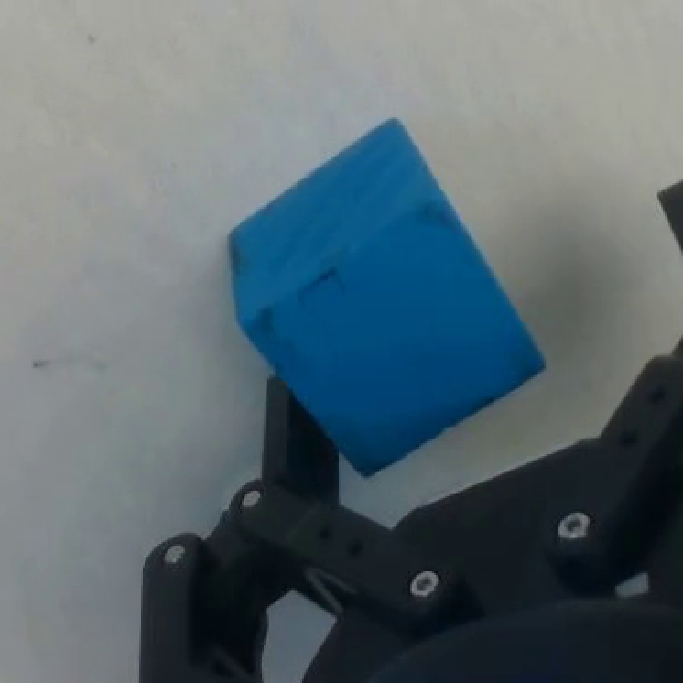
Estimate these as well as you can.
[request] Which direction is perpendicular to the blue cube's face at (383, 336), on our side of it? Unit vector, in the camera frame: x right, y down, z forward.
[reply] [0.12, 0.46, -0.88]
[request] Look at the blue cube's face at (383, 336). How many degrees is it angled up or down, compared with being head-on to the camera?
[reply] down by 28°
